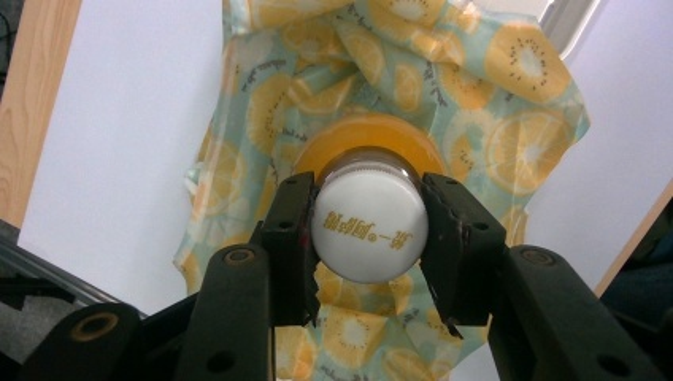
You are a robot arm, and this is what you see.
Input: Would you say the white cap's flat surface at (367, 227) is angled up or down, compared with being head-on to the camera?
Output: Down.
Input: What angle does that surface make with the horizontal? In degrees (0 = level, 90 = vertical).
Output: 6 degrees.
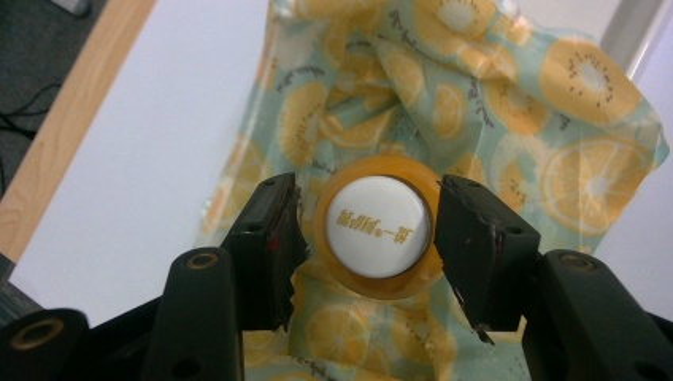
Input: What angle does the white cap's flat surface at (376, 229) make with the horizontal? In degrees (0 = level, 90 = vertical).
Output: 1 degree.
